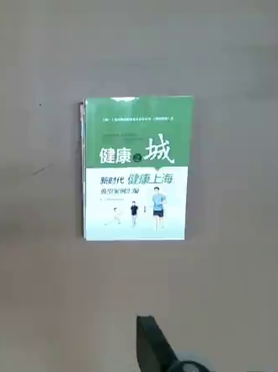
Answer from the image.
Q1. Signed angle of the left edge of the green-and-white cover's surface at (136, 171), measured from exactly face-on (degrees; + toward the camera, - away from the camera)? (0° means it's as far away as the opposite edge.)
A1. 13

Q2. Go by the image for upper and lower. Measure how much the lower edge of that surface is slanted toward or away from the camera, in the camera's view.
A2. 8° away from the camera

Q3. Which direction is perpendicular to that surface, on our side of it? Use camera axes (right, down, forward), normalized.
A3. x=0.22, y=0.18, z=-0.96

